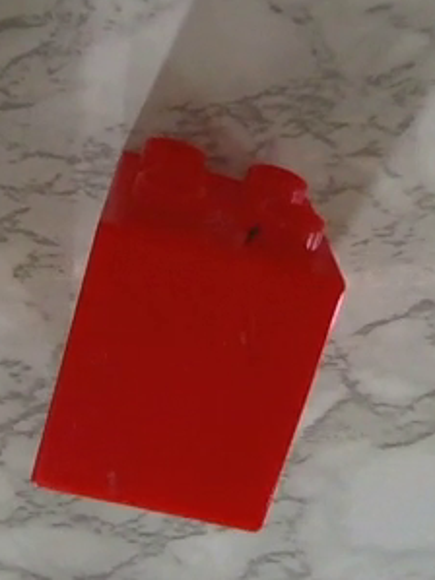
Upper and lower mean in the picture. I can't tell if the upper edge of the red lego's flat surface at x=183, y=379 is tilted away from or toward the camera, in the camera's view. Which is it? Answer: Toward the camera
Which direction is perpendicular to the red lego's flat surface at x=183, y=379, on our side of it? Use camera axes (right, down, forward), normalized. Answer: [0.01, 0.45, -0.89]
